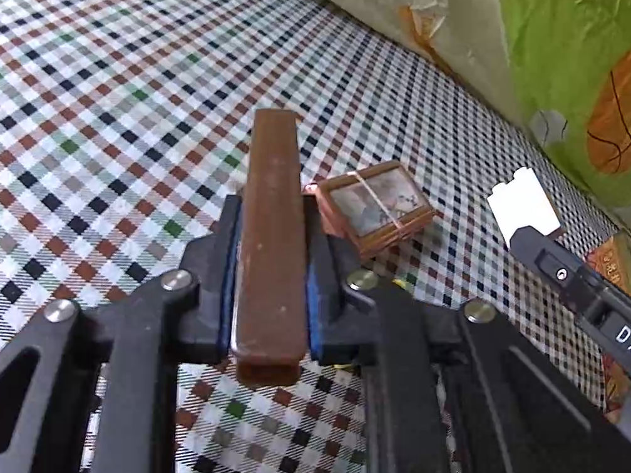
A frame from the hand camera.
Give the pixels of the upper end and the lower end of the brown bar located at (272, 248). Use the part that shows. (276, 109) and (268, 385)
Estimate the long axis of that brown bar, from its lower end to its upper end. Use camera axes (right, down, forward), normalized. x=-0.06, y=-0.76, z=0.65
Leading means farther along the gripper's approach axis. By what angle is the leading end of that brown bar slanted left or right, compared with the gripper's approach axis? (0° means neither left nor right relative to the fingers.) right by 2°
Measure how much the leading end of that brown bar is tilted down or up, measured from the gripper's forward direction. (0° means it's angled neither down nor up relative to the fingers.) up by 15°
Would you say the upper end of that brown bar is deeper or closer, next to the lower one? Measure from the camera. deeper
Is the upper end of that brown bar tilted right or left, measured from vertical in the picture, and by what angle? right by 2°
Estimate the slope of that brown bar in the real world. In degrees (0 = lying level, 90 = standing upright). 9°
